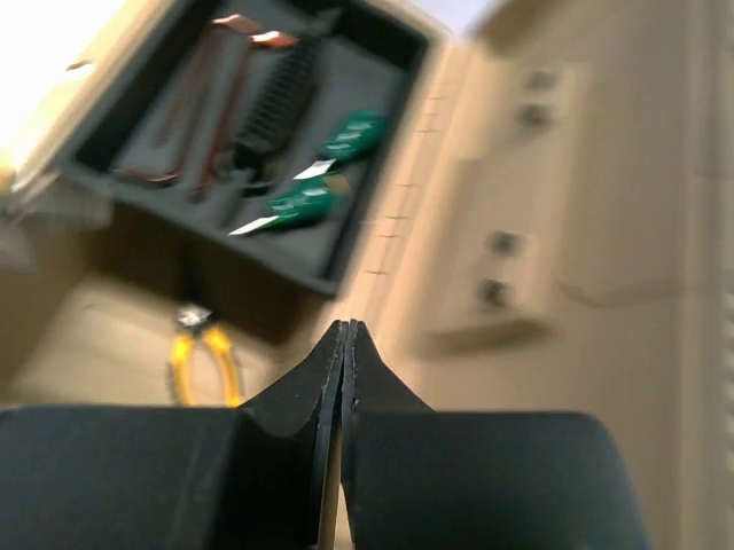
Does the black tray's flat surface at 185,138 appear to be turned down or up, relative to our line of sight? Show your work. Normal (right, down, forward): [0.35, -0.29, -0.89]
Result: up
